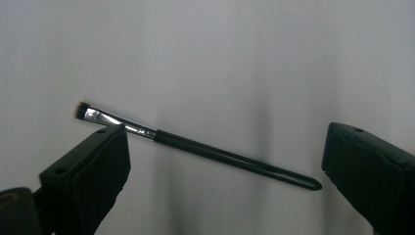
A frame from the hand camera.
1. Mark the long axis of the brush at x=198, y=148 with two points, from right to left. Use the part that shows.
x=321, y=187 and x=76, y=109
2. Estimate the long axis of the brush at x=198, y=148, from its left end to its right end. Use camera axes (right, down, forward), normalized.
(0.95, 0.31, 0.03)
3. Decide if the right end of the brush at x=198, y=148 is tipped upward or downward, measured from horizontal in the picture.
down
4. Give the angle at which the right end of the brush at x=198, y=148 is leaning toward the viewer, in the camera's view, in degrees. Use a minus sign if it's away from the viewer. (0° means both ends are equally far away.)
-3
